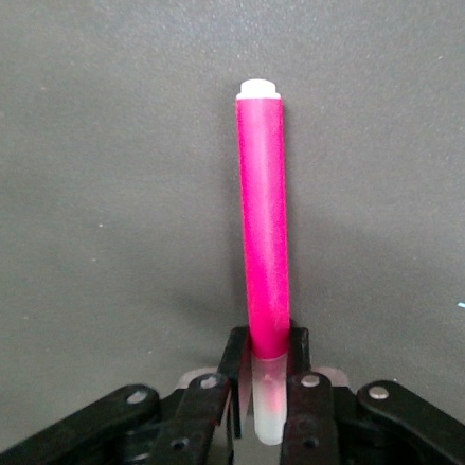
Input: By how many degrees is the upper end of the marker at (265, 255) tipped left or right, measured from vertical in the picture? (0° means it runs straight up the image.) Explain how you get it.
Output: Ends: upper (258, 79); lower (273, 444)
Result: 2 degrees left
